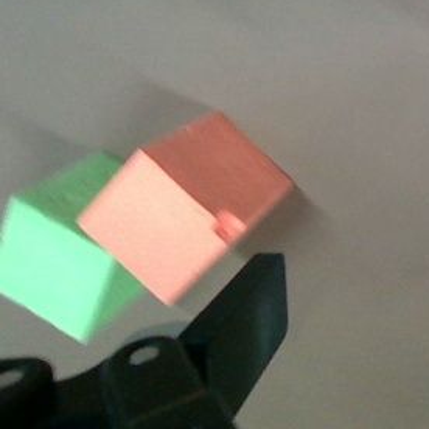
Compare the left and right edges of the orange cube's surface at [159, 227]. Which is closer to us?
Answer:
The right edge.
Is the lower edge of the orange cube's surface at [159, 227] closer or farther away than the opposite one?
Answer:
Farther away.
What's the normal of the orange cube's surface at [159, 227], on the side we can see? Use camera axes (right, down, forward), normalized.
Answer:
(-0.49, 0.44, -0.75)
